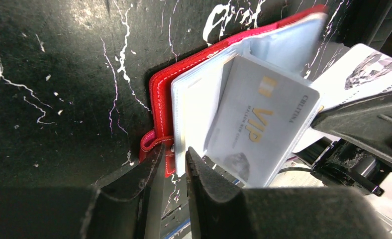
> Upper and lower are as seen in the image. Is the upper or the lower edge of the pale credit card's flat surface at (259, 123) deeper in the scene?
lower
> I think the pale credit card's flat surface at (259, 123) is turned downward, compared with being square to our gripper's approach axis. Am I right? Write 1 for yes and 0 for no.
0
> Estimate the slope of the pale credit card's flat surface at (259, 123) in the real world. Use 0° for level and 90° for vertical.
80°
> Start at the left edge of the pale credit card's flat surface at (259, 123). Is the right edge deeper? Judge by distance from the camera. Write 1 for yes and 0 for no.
0
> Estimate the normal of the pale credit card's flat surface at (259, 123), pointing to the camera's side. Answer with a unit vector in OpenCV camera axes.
[-0.59, 0.38, -0.71]
